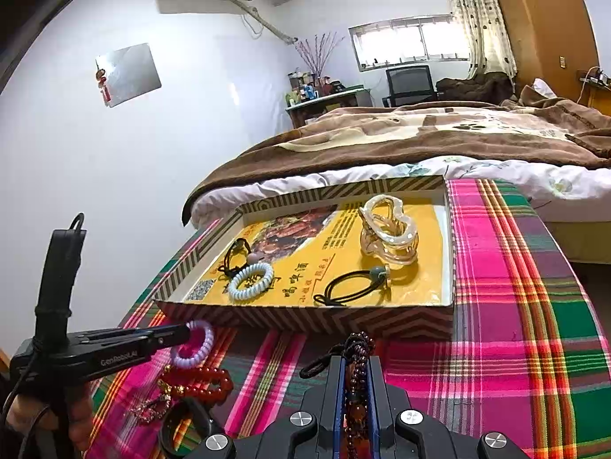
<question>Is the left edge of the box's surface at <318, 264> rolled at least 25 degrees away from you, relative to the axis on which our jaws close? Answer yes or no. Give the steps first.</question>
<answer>Normal (right, down, forward): [-0.32, -0.84, -0.43]
Line between the fingertips: [0.99, -0.02, -0.17]
Result: No.</answer>
